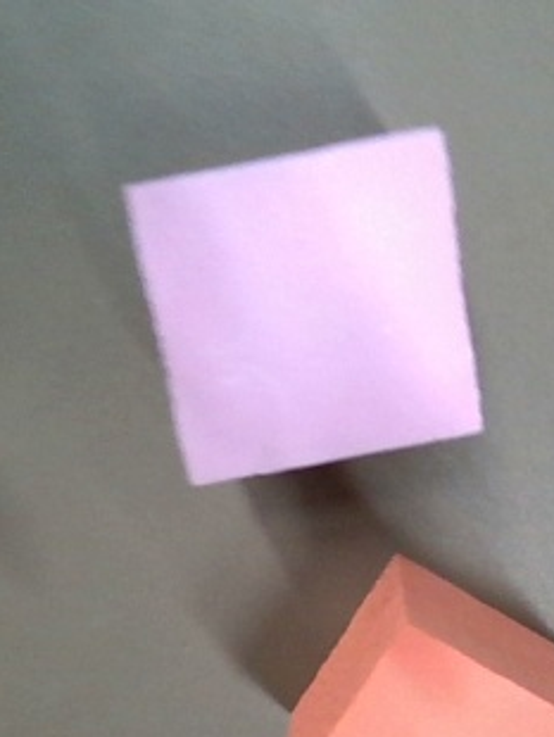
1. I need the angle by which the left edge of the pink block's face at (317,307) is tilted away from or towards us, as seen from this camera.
Away by 2°.
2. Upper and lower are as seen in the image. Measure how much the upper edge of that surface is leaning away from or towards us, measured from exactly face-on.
0°.
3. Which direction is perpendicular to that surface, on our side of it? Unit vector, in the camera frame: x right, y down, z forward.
[-0.07, 0.06, -1.00]
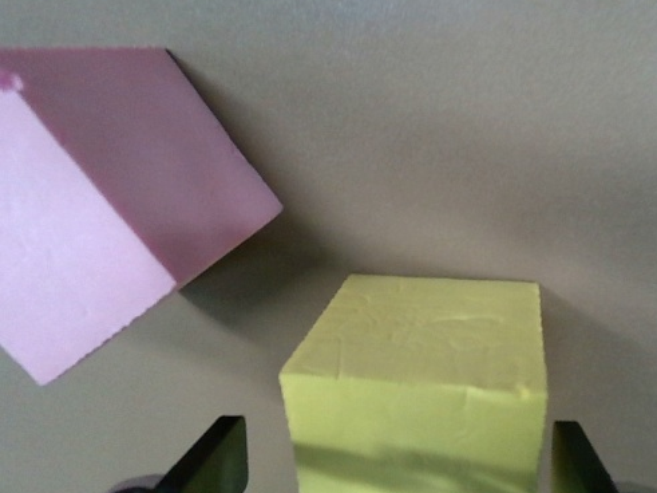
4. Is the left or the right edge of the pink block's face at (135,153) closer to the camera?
Left.
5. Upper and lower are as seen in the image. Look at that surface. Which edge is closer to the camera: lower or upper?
Lower.
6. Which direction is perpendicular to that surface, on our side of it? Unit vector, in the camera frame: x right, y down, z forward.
[0.73, -0.48, -0.49]
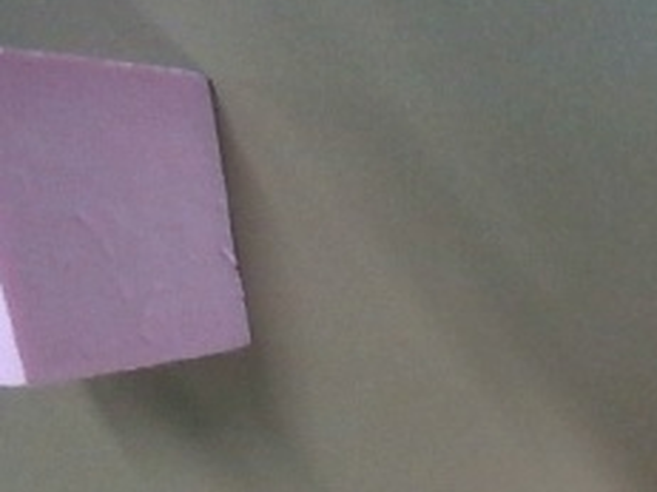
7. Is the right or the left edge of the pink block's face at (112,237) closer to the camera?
Left.
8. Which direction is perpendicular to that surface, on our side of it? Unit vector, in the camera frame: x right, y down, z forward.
[0.76, -0.01, -0.65]
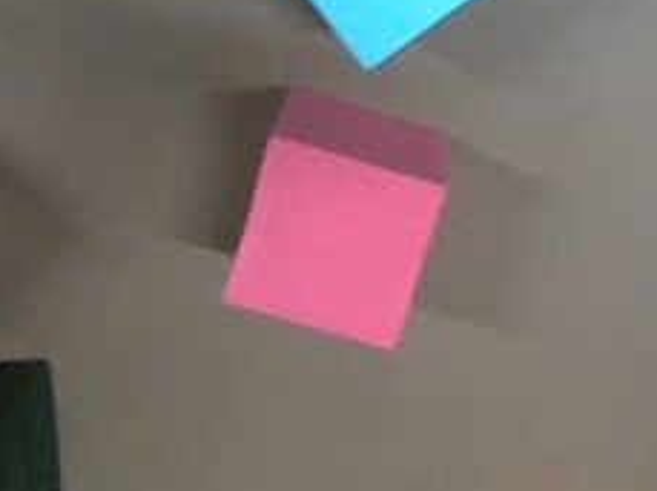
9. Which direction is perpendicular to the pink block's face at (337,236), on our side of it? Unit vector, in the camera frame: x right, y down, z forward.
[-0.10, 0.40, -0.91]
